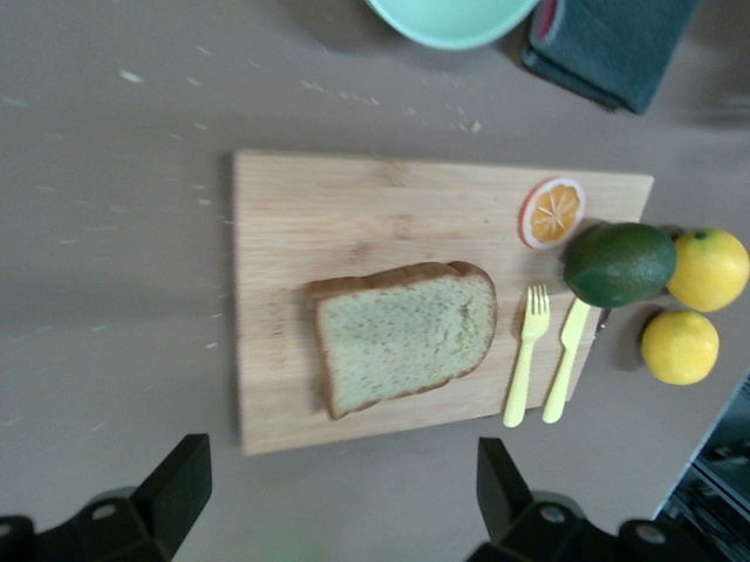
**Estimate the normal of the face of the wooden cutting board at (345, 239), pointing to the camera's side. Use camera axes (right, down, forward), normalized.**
x=0.32, y=0.43, z=-0.84

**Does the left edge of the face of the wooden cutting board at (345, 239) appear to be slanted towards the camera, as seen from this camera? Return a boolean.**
true

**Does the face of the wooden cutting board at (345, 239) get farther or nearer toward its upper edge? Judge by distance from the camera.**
nearer

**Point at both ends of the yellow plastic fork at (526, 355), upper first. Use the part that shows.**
(542, 284) and (509, 427)

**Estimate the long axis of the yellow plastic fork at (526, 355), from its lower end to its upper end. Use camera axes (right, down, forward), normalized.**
x=0.02, y=-0.88, z=-0.48

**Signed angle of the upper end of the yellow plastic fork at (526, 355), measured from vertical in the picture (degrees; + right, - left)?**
13

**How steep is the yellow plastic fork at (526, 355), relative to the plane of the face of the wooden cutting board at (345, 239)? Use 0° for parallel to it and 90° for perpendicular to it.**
2 degrees

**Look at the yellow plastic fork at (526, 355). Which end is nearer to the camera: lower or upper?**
the upper end

